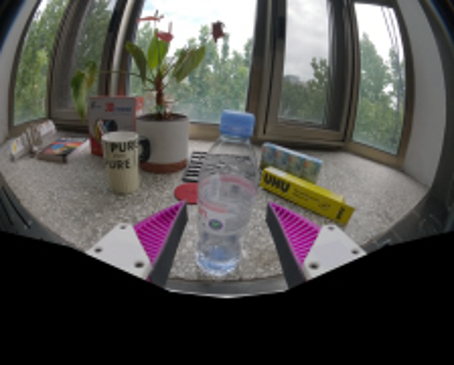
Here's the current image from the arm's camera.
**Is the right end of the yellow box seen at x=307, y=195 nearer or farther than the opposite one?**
nearer

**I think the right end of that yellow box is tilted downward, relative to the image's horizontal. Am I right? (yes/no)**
yes

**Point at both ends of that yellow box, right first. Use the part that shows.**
x=351, y=214 and x=262, y=173

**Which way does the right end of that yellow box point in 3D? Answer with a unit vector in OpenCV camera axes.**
[0.69, 0.45, -0.57]

